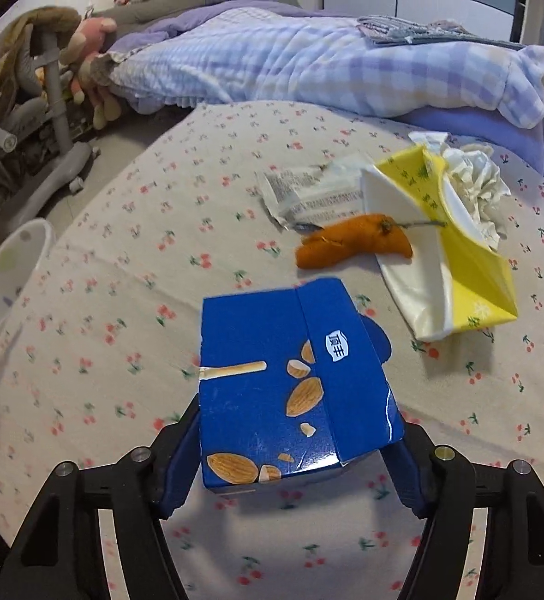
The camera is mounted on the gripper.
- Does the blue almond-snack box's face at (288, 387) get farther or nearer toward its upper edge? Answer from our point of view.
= Farther.
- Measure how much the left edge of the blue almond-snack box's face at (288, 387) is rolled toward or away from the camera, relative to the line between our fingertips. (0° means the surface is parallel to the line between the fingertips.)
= 0 deg.
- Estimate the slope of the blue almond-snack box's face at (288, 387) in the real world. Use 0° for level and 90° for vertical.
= 7 deg.
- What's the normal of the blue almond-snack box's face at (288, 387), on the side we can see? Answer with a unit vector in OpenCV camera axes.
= (-0.06, -0.60, -0.80)
